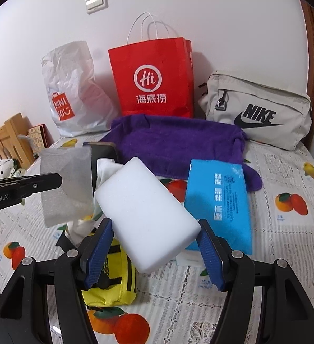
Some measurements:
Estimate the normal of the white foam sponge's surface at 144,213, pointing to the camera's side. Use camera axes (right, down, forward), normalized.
[-0.29, -0.54, -0.79]
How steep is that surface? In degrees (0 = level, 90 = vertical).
18 degrees
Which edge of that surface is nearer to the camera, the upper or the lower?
lower
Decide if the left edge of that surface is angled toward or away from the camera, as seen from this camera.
away
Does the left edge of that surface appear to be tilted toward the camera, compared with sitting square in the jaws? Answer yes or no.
no
